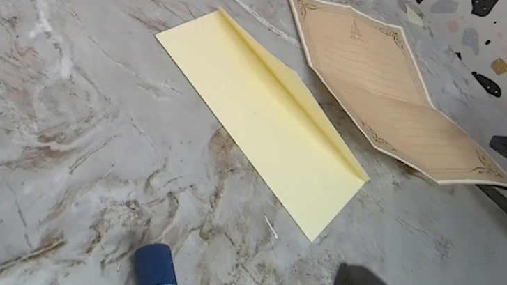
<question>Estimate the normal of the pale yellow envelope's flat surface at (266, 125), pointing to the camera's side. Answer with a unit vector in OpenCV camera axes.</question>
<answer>[0.57, -0.48, -0.67]</answer>
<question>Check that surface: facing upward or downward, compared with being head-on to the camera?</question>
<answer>Up</answer>
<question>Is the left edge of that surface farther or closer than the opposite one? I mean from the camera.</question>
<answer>Closer</answer>
